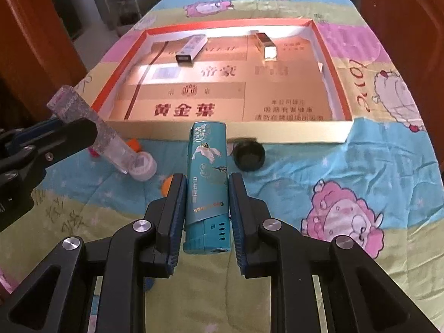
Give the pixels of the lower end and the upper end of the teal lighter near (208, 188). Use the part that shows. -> (207, 254) and (208, 121)
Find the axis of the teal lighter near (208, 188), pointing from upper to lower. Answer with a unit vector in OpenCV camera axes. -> x=0.02, y=0.88, z=-0.48
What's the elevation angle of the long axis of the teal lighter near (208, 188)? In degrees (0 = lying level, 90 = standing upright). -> 3°
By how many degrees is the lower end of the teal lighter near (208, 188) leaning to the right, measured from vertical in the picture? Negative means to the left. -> -1
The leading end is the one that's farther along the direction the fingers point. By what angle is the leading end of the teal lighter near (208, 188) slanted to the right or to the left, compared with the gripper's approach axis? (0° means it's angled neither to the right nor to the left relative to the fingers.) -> right by 1°
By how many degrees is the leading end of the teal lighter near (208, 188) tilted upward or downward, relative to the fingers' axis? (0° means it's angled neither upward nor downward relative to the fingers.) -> up by 35°
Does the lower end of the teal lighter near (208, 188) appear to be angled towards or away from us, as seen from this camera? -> towards
